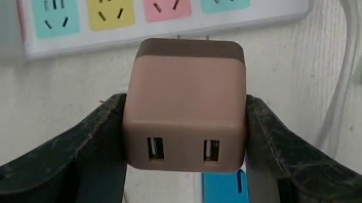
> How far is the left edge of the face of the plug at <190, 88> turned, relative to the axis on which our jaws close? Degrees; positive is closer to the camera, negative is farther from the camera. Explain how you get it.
Normal (right, down, forward): (-0.02, -0.62, -0.78)
Line between the fingertips: (1.00, 0.00, -0.06)
Result: 1
